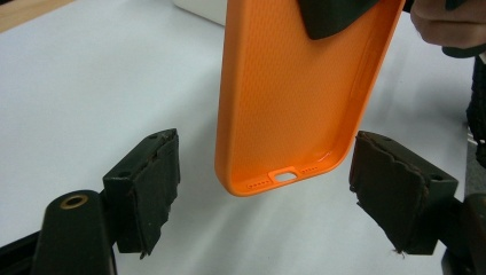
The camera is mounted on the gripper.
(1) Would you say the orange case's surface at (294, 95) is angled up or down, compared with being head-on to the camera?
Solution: Down
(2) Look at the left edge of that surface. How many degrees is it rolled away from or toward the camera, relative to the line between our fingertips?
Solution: 27° toward the camera
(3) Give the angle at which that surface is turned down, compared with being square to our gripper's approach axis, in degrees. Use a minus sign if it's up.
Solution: 15
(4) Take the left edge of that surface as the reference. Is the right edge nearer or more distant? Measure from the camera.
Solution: More distant
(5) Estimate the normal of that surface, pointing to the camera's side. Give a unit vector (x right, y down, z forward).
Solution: [0.46, 0.47, -0.75]
